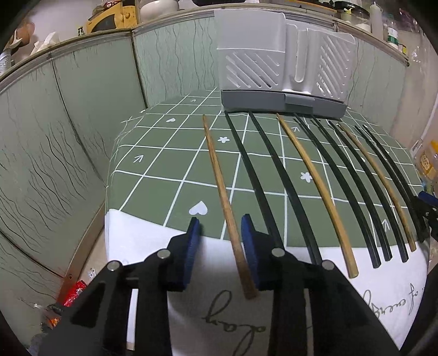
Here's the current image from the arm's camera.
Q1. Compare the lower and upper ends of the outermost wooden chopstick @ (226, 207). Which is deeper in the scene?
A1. the upper end

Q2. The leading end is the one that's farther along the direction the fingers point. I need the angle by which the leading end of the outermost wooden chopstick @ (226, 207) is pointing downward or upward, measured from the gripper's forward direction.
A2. upward by 31 degrees

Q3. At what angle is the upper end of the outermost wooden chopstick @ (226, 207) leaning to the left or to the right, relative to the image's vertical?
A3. to the left by 15 degrees

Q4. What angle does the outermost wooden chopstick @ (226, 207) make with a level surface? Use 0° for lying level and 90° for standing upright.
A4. 0 degrees

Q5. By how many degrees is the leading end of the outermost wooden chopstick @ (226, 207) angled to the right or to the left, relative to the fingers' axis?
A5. to the left by 12 degrees

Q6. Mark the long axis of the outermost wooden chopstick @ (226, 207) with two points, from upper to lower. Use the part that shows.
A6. (202, 115) and (250, 299)

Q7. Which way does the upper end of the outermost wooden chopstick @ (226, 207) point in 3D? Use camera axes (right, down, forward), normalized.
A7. [-0.18, -0.69, 0.70]

